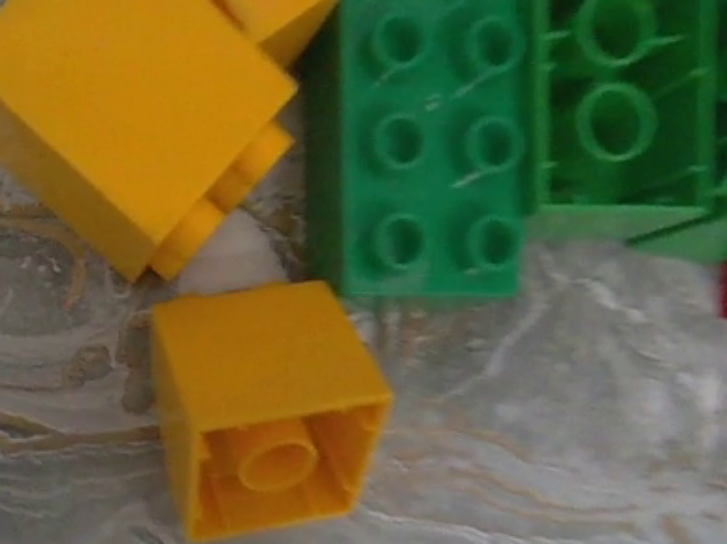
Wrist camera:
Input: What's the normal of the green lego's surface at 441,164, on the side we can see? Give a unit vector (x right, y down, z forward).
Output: x=0.32, y=-0.17, z=-0.93
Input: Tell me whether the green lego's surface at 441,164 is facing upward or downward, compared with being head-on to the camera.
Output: Up.
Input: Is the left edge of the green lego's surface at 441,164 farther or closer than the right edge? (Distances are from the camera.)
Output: Closer.
